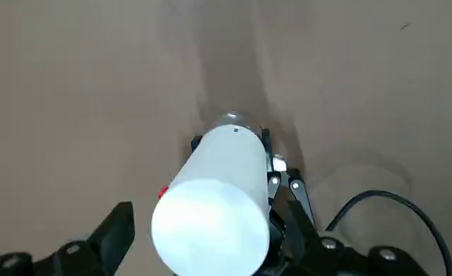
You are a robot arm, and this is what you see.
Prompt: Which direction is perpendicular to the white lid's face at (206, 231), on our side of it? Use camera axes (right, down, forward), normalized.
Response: [-0.08, 0.22, -0.97]

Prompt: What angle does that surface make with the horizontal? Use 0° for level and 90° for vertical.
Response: 4°.

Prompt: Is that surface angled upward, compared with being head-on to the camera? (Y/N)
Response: N

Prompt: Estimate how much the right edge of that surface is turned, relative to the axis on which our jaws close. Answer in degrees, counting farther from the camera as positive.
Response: -4

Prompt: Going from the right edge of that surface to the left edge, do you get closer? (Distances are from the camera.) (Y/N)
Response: N

